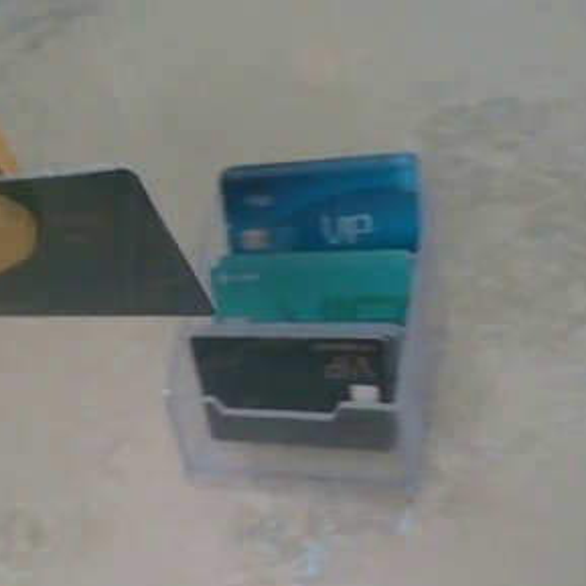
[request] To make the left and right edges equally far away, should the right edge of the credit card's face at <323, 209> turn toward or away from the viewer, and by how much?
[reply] Turn it 18° away from the viewer
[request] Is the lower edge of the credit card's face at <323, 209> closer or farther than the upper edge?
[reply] Farther
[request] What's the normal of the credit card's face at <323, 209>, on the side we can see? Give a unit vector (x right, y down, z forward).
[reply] x=-0.33, y=0.27, z=-0.90
